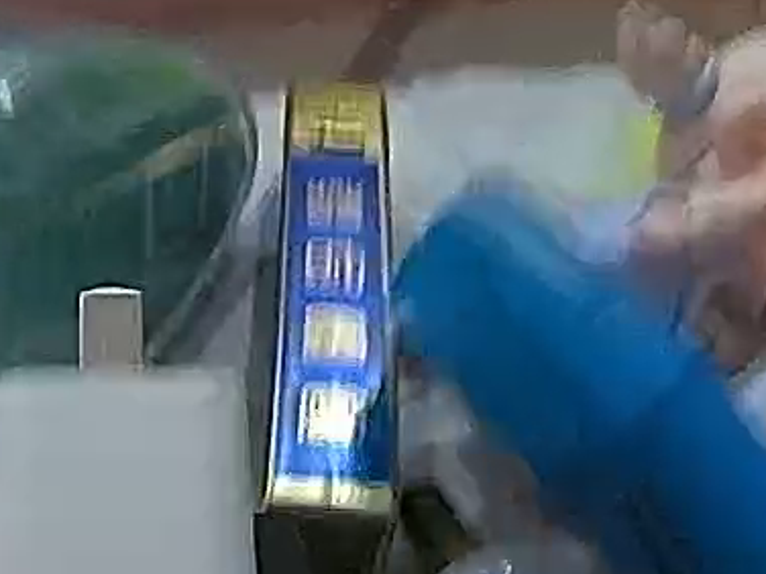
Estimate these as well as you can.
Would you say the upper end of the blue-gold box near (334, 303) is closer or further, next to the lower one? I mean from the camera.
further
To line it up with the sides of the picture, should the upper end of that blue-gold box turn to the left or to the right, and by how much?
turn it 1° left
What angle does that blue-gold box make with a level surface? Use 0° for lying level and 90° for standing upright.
0°
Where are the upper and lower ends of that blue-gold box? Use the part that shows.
(334, 84) and (329, 521)
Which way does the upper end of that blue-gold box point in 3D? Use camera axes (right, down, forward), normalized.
x=-0.02, y=-0.70, z=0.72
